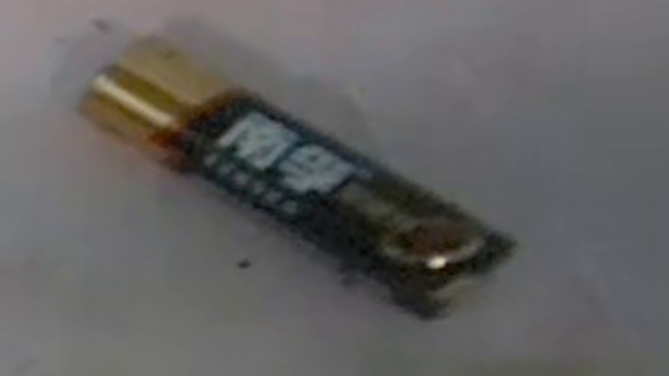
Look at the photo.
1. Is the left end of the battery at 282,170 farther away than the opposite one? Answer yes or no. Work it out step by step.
Ends: left 105,67; right 476,284
Axis, right to left (right, down, forward): x=-0.76, y=-0.61, z=0.22
Result: yes
